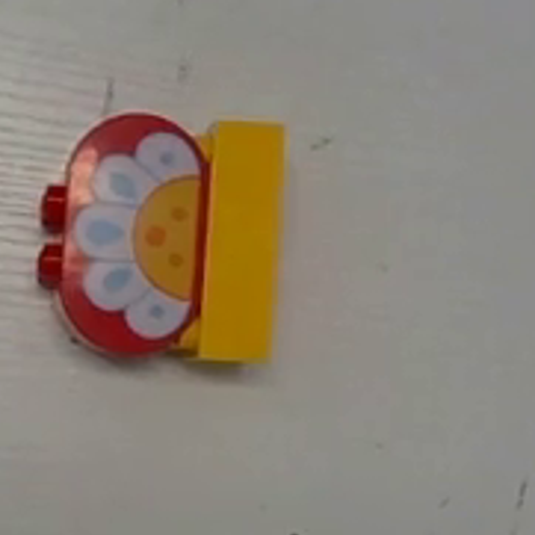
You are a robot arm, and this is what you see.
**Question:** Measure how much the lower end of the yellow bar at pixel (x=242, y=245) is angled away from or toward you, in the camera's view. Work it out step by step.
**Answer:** Ends: lower (x=230, y=364); upper (x=254, y=121)
Axis, upper to lower (right, down, forward): x=-0.09, y=0.99, z=-0.11
Result: toward by 7 degrees

